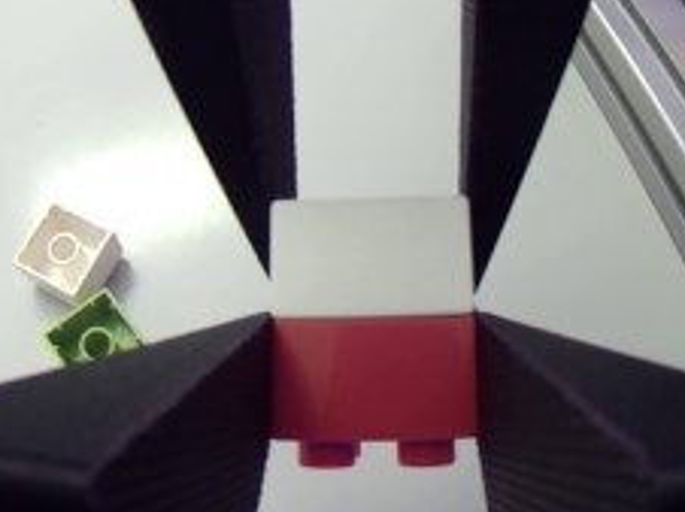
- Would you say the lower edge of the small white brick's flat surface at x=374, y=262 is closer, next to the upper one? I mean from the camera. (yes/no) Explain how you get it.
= Normal (right, down, forward): x=-0.07, y=-0.17, z=-0.98
Result: yes
